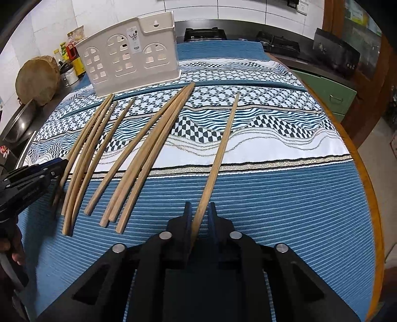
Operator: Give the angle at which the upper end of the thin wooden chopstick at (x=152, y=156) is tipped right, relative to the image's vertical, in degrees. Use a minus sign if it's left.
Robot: 27
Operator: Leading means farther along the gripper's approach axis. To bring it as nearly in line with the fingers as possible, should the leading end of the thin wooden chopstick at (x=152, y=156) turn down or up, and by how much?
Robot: turn it 47° down
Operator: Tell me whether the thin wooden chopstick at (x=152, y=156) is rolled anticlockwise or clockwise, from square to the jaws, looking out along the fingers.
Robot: clockwise
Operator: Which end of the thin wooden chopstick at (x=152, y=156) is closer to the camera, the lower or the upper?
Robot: lower
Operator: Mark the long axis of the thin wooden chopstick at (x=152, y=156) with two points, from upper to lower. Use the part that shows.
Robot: (x=195, y=83) and (x=119, y=233)
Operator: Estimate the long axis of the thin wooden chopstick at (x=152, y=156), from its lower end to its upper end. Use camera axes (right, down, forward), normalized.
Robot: x=0.28, y=-0.82, z=0.50
